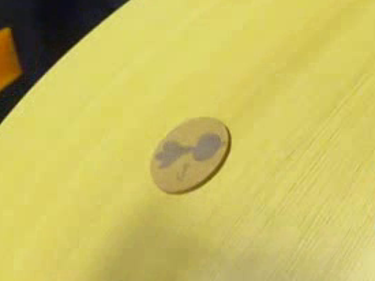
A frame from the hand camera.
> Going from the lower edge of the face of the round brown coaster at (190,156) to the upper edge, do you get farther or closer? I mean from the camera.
farther
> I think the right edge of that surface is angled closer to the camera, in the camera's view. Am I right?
yes
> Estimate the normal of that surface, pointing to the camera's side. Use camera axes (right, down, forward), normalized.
[-0.53, -0.59, -0.61]
